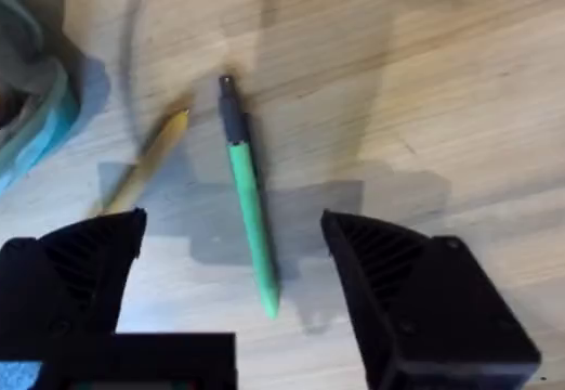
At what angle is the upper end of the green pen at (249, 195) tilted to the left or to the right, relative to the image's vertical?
11° to the left.
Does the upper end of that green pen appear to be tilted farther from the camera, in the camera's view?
No.
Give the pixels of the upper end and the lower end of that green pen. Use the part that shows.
(224, 75) and (274, 317)
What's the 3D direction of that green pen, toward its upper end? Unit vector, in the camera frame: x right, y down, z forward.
(-0.15, -0.90, -0.42)
